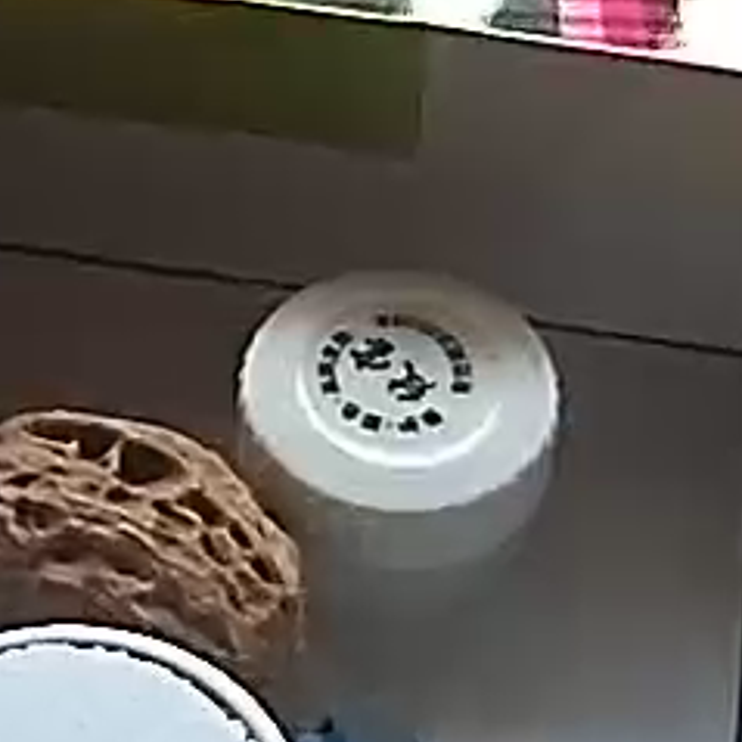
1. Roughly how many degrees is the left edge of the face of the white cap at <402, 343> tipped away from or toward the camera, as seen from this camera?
toward the camera by 6°
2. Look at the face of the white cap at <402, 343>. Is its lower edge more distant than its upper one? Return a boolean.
false
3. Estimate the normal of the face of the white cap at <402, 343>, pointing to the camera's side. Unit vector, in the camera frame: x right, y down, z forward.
x=0.07, y=-0.66, z=-0.75
